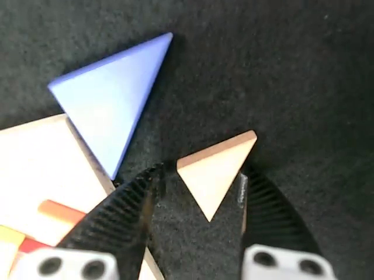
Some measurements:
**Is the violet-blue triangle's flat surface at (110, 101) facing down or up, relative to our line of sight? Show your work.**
Normal (right, down, forward): [-0.02, 0.52, -0.85]
Result: Down.

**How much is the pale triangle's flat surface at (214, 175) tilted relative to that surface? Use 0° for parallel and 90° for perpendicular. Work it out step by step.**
Normal (right, down, forward): [0.00, 0.52, -0.85]
Other normal: [-0.02, 0.52, -0.85]
Result: 1°.

